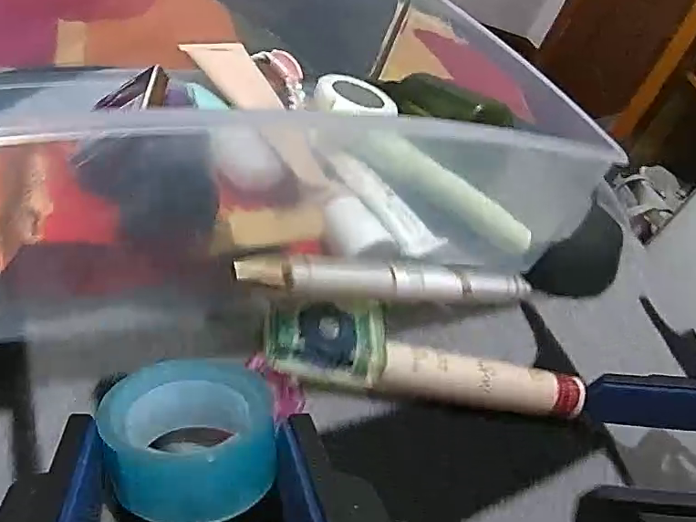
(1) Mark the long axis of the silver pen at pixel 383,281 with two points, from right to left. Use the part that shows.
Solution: 531,293 and 233,271
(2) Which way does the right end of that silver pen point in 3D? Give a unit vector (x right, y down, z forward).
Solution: x=0.80, y=0.07, z=0.60
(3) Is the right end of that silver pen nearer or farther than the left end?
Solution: farther
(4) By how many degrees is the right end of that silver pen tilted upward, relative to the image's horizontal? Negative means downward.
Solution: -4
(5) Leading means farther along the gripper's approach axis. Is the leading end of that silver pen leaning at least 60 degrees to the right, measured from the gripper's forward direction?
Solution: yes
